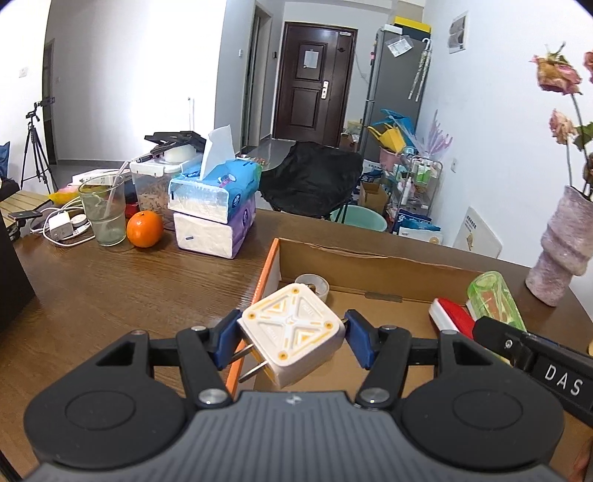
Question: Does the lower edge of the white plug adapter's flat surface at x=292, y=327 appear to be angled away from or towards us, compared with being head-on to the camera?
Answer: towards us

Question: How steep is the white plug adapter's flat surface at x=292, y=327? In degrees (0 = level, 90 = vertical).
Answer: 7°

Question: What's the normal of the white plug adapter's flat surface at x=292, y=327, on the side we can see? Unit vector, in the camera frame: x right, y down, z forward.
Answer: (0.01, -0.82, -0.57)

